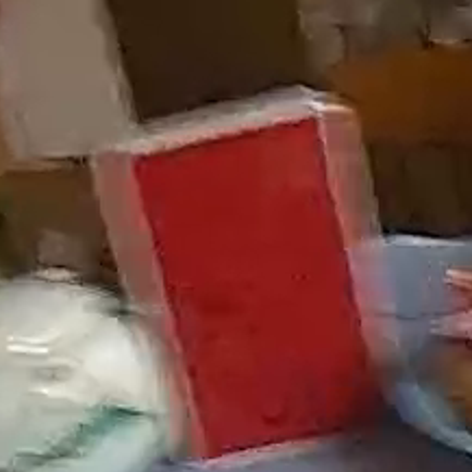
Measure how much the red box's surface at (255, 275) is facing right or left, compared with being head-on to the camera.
0°
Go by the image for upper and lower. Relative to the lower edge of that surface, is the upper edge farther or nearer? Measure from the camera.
nearer
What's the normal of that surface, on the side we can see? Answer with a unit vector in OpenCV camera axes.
x=-0.02, y=0.17, z=-0.98
